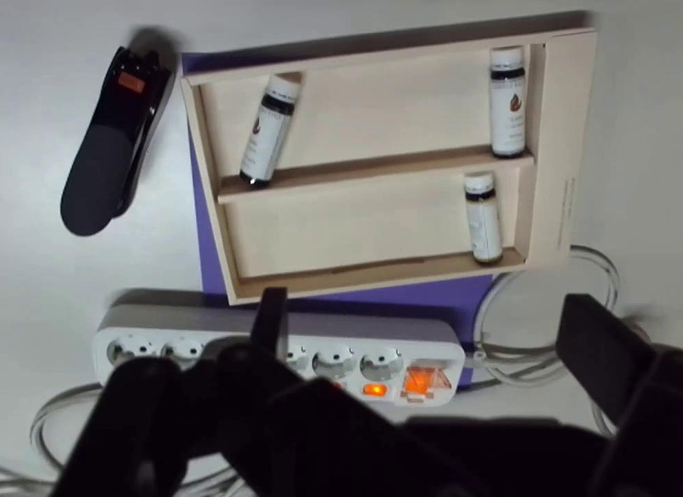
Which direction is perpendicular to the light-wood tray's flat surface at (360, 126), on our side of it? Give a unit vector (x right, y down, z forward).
x=0.12, y=0.47, z=-0.88

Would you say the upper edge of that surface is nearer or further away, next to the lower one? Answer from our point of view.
Nearer

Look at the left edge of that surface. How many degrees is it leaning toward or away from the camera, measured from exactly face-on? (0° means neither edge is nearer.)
9° toward the camera

